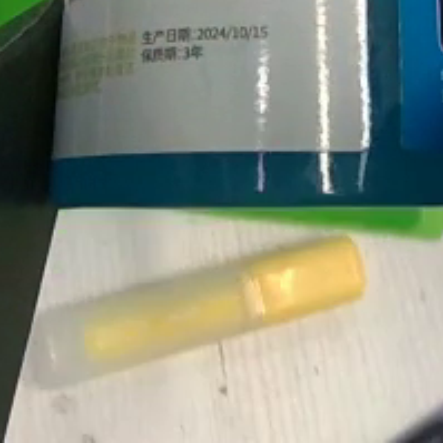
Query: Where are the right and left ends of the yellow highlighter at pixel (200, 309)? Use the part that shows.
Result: (362, 264) and (25, 356)
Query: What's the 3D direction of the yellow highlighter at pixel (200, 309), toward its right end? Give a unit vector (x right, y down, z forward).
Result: x=0.97, y=-0.22, z=0.05
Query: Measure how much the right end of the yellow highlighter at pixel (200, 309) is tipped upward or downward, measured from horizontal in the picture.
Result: up by 15°
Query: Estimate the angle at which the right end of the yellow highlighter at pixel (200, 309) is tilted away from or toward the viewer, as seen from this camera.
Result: away by 1°
